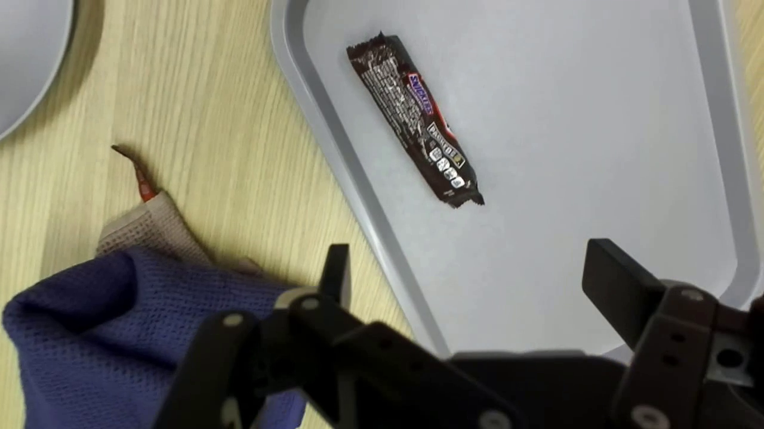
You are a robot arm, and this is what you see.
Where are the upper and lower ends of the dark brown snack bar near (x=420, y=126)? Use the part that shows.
(x=366, y=35) and (x=470, y=211)
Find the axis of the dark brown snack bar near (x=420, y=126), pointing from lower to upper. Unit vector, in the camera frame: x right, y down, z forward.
x=-0.53, y=-0.81, z=-0.25
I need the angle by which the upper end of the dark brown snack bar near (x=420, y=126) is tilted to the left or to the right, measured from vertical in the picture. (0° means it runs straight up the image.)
30° to the left.
